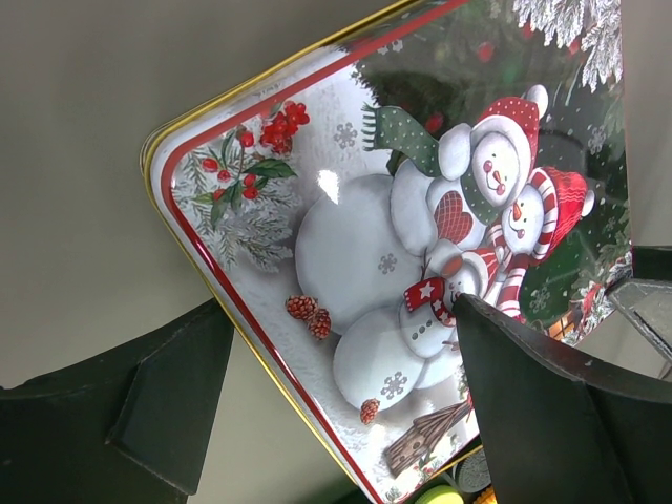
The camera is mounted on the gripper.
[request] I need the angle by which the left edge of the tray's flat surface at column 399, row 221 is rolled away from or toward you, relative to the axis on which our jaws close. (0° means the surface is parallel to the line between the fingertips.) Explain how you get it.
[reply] Normal (right, down, forward): [0.42, 0.27, -0.87]
Line between the fingertips: [1.00, 0.00, -0.03]
Result: 27 deg toward
